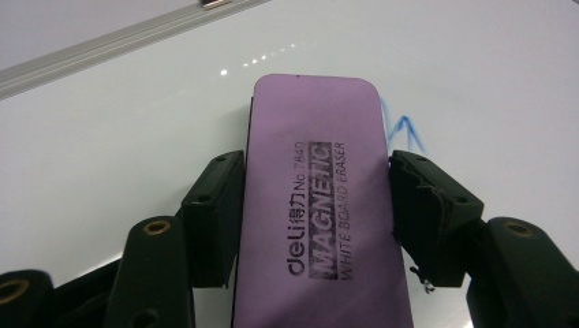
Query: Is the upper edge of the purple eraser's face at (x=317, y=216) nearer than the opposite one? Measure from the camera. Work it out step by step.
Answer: Normal (right, down, forward): (0.05, -0.44, -0.89)
Result: No.
